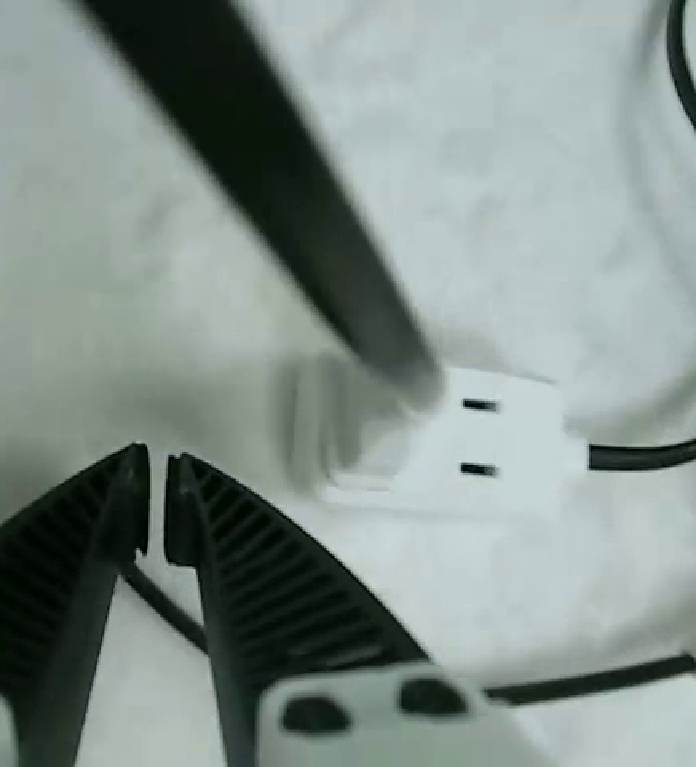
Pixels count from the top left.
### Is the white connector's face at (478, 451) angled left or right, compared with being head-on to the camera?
right

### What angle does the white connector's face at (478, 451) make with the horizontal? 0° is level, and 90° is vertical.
2 degrees

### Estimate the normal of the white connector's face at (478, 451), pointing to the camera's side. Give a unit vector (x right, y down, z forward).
[0.27, -0.17, -0.95]

